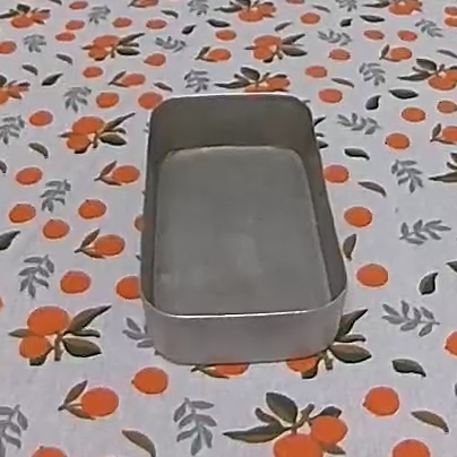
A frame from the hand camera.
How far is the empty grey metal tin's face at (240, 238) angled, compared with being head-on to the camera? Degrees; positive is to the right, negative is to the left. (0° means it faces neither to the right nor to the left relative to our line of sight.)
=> 0
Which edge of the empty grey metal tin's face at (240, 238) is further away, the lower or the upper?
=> Upper
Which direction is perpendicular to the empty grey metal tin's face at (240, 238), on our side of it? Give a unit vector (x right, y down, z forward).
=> [0.00, -0.66, -0.75]
